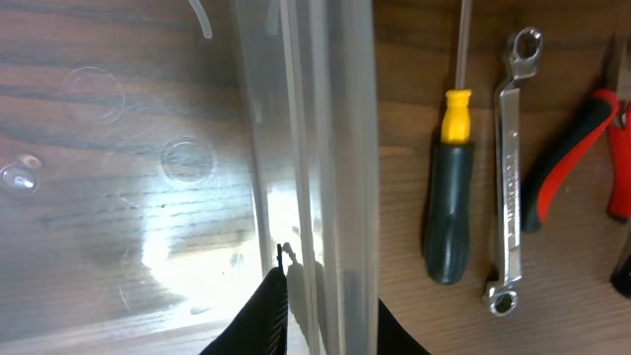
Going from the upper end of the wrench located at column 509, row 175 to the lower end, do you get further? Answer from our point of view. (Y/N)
Y
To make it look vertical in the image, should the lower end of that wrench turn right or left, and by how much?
Turn it right by 1 degree
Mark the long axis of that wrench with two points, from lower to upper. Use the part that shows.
column 506, row 318 and column 511, row 31
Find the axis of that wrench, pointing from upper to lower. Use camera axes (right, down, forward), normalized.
x=0.16, y=0.95, z=0.29
